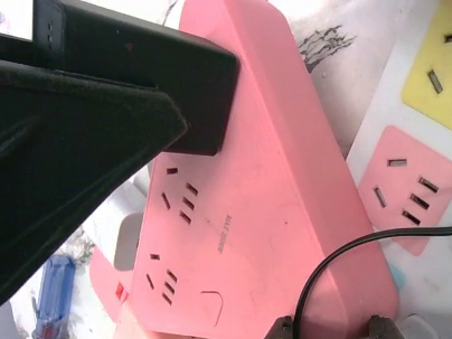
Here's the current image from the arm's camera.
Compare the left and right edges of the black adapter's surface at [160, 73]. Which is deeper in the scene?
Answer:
right
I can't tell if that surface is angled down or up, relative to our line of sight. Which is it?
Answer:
down
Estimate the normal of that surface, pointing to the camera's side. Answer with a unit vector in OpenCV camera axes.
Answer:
[0.53, 0.30, -0.79]
